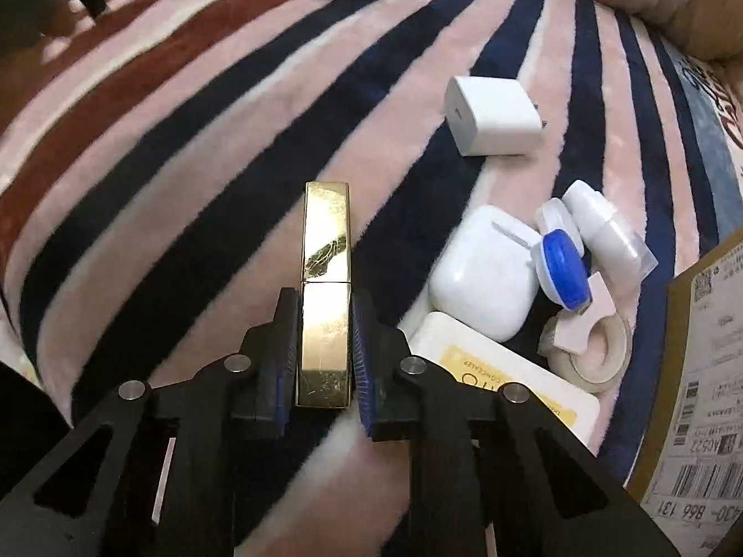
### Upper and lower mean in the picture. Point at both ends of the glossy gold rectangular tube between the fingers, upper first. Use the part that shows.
[328, 182] and [321, 407]

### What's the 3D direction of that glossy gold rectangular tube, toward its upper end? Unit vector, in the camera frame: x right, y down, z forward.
x=-0.02, y=-0.96, z=0.29

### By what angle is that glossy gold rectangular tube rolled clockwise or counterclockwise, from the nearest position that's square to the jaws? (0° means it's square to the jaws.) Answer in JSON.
{"direction": "clockwise", "degrees": 3}

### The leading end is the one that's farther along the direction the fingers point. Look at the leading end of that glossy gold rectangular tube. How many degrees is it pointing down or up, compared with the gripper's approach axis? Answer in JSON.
{"direction": "up", "degrees": 47}

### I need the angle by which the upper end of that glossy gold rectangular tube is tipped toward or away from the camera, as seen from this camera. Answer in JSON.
{"direction": "away", "degrees": 15}

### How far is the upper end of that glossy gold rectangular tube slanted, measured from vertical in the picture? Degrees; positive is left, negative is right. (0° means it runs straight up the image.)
-2

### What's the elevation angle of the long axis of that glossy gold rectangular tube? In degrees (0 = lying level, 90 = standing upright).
3°.

